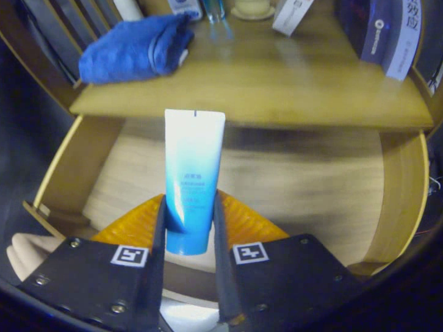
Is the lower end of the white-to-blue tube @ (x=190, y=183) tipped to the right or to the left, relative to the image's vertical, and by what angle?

4 deg to the left.

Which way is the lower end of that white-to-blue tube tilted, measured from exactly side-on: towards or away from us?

Away from us.

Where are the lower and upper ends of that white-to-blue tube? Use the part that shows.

(x=185, y=254) and (x=195, y=110)

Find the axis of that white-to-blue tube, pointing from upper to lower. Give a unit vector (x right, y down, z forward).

(-0.08, 0.96, 0.26)

